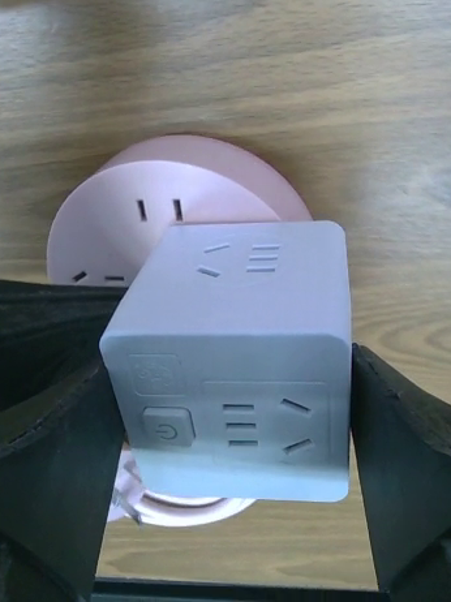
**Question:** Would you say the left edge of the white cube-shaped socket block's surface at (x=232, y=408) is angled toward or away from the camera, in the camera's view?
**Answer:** away

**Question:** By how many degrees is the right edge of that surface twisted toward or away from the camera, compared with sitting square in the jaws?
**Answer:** toward by 6°

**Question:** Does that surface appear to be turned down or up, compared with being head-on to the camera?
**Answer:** down

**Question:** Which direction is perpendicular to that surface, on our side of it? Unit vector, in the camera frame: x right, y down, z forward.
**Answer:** x=-0.15, y=0.51, z=-0.85

